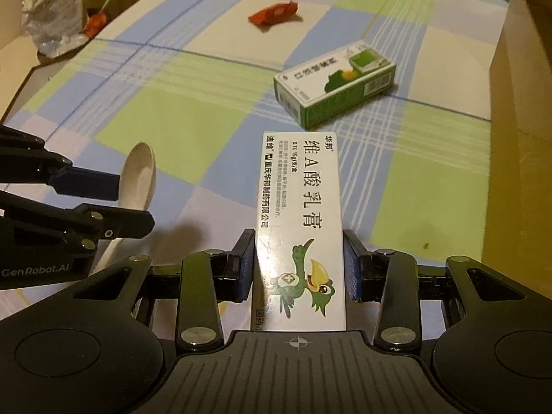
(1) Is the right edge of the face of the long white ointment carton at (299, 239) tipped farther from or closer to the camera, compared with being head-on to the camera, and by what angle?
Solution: 0°
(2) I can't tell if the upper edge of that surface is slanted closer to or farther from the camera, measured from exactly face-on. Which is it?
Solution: farther from the camera
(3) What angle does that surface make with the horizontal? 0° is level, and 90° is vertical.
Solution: 7°
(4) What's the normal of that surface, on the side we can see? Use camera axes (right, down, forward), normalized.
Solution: [-0.06, -0.41, -0.91]
